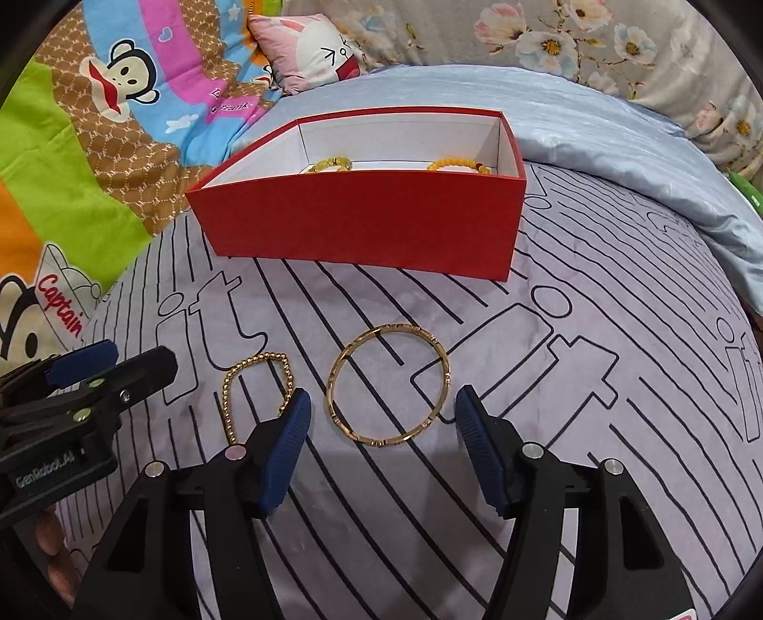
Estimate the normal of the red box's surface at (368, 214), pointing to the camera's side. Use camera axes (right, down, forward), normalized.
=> x=-0.27, y=0.77, z=-0.58
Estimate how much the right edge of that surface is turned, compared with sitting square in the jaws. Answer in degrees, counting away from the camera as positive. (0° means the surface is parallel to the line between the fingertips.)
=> -15
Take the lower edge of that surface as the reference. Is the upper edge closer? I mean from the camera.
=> Yes
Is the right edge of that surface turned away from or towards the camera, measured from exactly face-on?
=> Towards the camera
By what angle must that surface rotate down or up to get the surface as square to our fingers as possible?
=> Turn it 40° up
